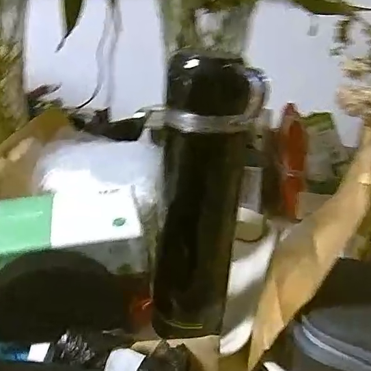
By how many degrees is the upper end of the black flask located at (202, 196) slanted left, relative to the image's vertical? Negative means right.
-7
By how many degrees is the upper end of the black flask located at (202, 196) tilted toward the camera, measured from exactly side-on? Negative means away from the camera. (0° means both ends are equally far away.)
26
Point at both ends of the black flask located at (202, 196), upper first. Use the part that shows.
(217, 51) and (182, 341)
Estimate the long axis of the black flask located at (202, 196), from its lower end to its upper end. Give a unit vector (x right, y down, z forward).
(0.10, -0.91, -0.39)
